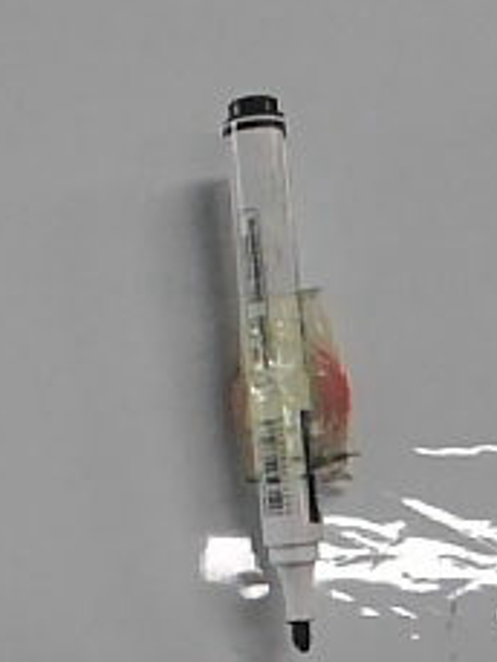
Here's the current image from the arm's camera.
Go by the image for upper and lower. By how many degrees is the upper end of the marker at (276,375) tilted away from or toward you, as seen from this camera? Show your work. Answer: Ends: upper (252,95); lower (300,649)
Axis, lower to upper (right, down, forward): (-0.09, -0.99, 0.14)
Result: 6 deg away from me
